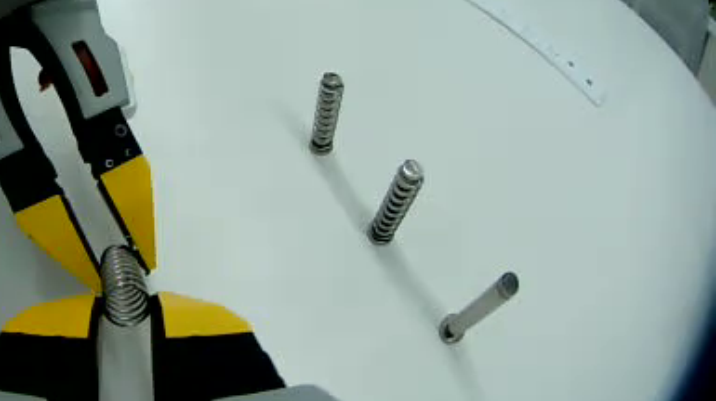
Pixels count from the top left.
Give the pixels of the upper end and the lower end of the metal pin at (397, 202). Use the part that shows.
(417, 162) and (374, 241)

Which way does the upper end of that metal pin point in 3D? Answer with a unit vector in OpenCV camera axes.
(0.26, -0.59, -0.76)

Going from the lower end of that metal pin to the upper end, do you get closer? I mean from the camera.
Yes

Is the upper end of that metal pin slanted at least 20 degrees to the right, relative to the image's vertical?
Yes

